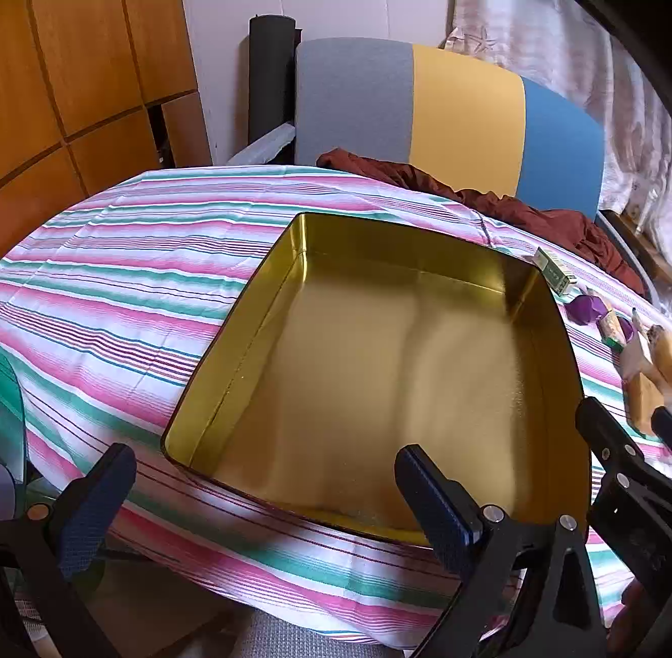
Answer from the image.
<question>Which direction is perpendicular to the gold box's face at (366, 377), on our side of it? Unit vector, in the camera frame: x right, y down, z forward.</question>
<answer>(0.07, -0.65, -0.75)</answer>
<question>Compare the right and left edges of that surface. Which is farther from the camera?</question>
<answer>right</answer>
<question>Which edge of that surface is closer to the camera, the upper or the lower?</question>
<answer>lower</answer>
